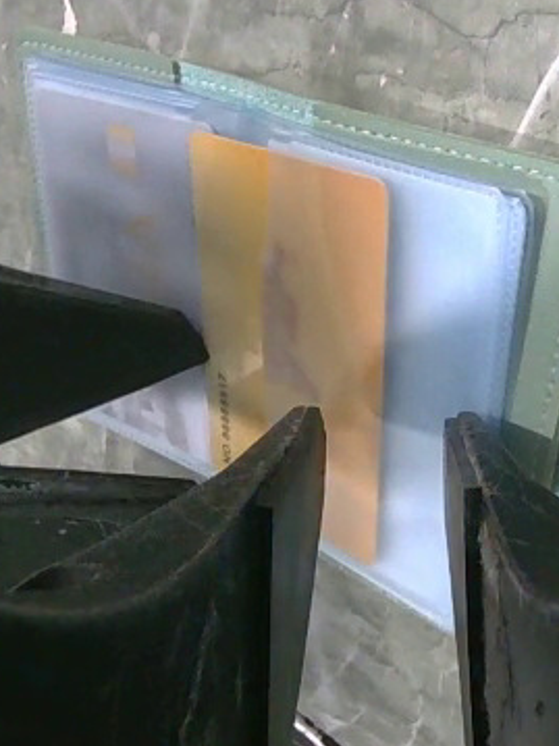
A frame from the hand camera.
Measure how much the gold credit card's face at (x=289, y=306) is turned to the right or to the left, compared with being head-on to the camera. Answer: Left by 45 deg.
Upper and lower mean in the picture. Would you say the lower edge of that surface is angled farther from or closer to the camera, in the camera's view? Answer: Farther.
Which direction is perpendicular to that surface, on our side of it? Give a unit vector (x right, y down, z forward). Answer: (-0.68, 0.35, -0.64)
